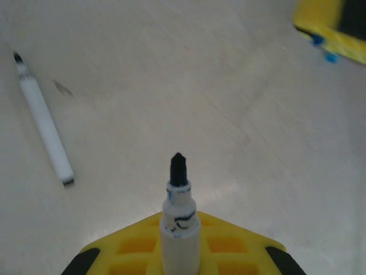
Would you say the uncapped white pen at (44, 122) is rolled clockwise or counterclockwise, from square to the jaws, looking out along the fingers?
CCW
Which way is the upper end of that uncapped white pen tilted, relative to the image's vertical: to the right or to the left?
left
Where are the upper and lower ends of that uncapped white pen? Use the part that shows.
(15, 51) and (69, 183)
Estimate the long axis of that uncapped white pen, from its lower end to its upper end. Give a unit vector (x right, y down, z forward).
(-0.26, -0.94, -0.22)
